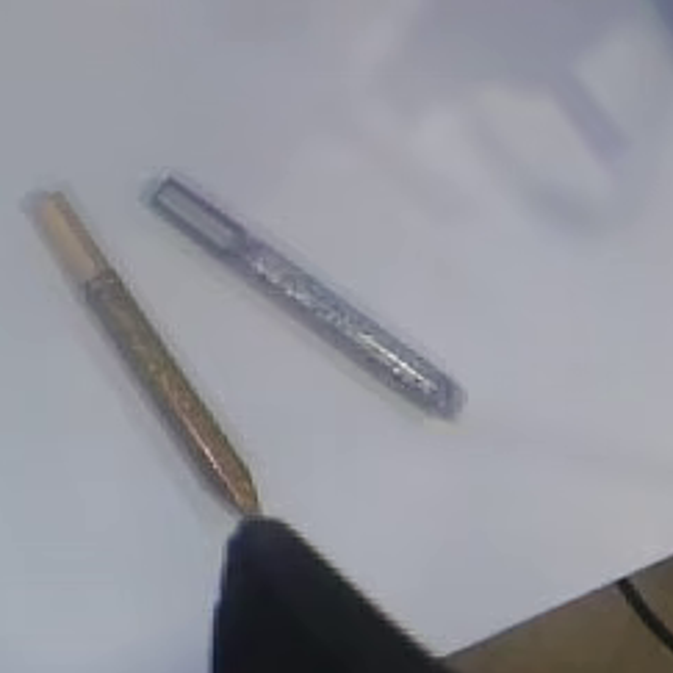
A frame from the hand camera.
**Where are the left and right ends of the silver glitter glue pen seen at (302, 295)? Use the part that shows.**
(155, 186) and (460, 411)

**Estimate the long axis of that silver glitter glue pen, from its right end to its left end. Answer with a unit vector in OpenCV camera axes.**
(-0.77, -0.59, -0.23)

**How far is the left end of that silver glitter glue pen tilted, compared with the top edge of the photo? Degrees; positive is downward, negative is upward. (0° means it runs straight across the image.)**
-36

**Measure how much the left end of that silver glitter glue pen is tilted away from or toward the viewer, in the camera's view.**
12 degrees toward

